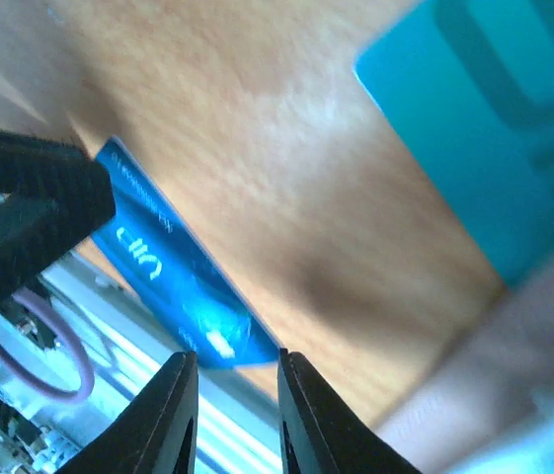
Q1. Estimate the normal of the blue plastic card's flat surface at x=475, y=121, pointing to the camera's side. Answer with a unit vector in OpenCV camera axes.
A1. (-0.48, 0.55, -0.69)

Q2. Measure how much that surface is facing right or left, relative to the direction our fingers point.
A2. Left by 33°

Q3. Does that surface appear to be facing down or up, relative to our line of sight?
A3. Down

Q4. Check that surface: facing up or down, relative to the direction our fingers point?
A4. Down

